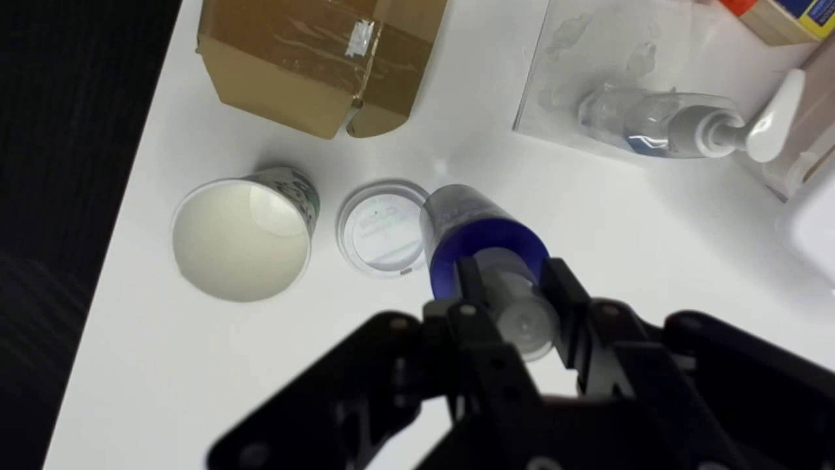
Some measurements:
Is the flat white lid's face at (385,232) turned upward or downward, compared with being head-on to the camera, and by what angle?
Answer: Down by 21 deg
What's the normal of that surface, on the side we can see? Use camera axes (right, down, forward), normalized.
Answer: (0.05, 0.36, -0.93)
